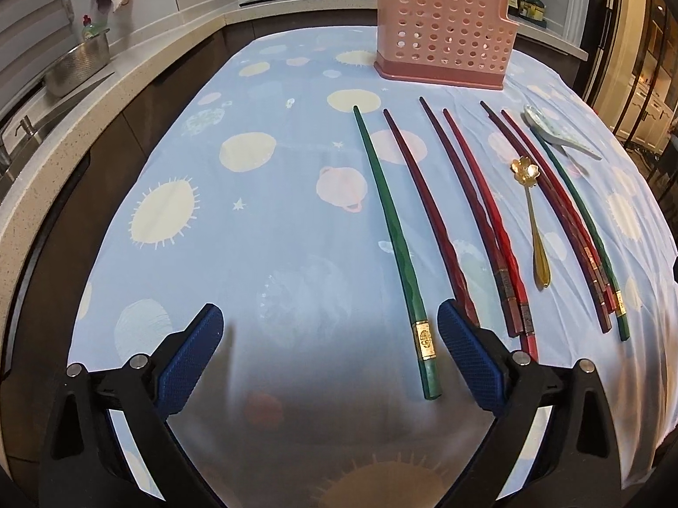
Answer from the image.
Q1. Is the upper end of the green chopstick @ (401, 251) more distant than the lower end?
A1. yep

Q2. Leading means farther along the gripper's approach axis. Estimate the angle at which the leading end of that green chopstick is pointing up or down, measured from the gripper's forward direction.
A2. 38° up

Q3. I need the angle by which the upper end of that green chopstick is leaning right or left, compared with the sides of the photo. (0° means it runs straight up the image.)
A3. 15° left

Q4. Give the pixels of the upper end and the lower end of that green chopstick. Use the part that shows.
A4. (354, 106) and (434, 399)

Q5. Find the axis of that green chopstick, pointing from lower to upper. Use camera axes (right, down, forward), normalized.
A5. [-0.12, -0.86, 0.50]

